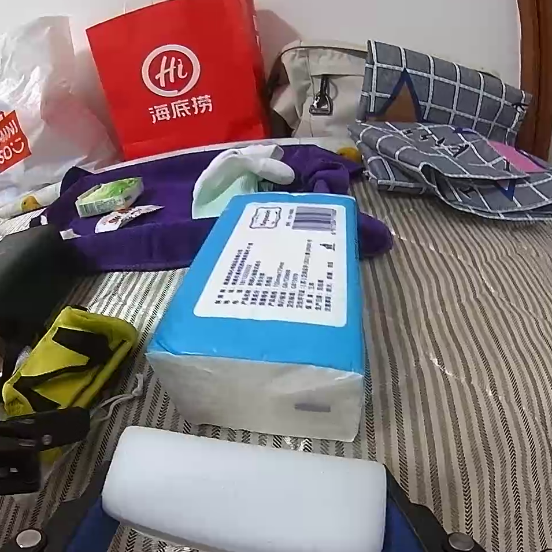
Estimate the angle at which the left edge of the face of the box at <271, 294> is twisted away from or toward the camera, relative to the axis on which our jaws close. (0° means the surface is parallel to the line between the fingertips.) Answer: away from the camera by 7 degrees
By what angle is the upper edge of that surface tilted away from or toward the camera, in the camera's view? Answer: away from the camera by 51 degrees
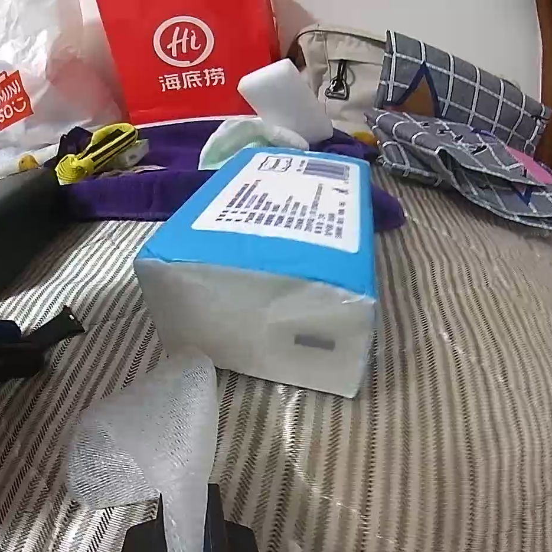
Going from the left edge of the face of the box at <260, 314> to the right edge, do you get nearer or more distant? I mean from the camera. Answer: nearer
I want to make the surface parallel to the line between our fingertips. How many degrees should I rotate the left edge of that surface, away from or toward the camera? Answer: turn it toward the camera by 22 degrees
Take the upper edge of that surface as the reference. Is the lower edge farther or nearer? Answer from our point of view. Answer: farther
